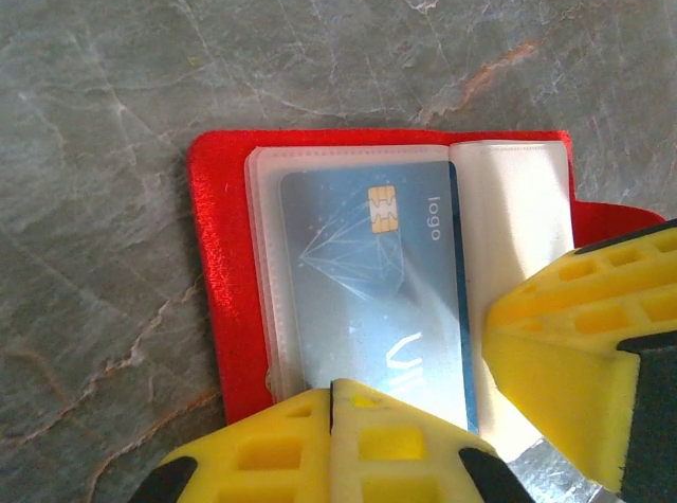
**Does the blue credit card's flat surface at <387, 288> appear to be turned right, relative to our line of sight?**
Yes

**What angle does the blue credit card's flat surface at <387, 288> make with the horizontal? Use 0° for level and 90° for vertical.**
3 degrees

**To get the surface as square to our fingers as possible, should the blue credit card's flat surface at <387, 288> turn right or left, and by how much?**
Turn it left by 37 degrees

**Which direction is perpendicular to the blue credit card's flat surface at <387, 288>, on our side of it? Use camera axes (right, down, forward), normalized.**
x=0.55, y=0.02, z=-0.83

